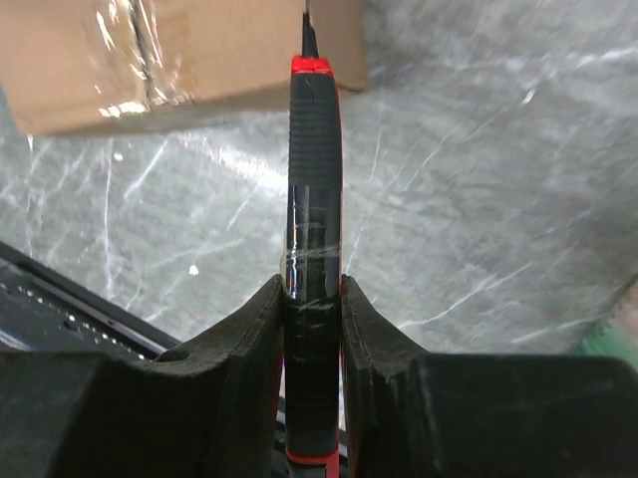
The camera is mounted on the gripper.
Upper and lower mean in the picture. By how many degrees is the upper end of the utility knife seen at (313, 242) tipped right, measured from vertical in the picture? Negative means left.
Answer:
1
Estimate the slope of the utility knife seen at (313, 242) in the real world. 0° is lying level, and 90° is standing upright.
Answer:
18°
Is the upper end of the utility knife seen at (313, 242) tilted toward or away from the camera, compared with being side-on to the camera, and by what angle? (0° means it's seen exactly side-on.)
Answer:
Away from the camera by 1°
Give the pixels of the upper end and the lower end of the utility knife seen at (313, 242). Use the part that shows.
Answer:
(316, 10) and (310, 477)
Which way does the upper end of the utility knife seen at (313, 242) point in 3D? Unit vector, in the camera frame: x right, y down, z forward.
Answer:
(0.01, -1.00, 0.02)
